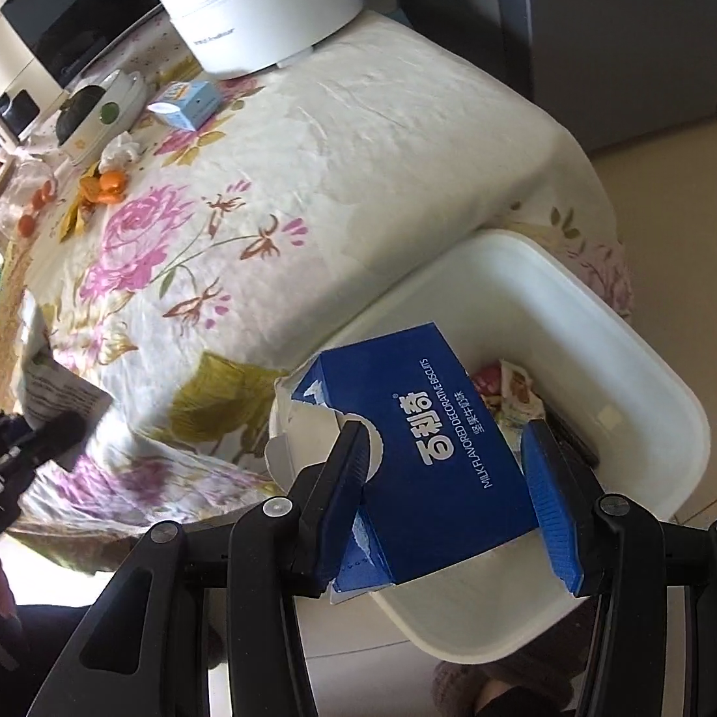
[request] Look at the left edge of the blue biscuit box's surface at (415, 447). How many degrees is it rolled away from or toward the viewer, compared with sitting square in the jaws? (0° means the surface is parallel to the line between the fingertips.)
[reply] 0°
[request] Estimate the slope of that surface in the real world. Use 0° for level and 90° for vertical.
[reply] 19°
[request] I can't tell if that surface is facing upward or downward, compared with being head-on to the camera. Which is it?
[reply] Up
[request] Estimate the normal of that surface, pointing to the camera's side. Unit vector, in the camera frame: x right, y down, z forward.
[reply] [-0.17, -0.56, -0.81]
